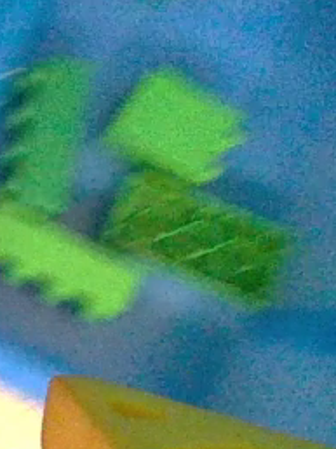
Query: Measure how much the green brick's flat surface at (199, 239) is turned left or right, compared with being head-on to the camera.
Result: Right by 19 degrees
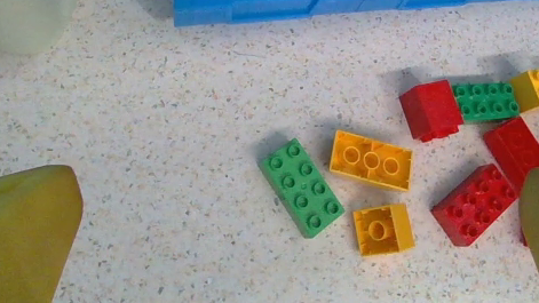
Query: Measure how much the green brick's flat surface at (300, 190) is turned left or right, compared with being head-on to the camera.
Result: Right by 11 degrees
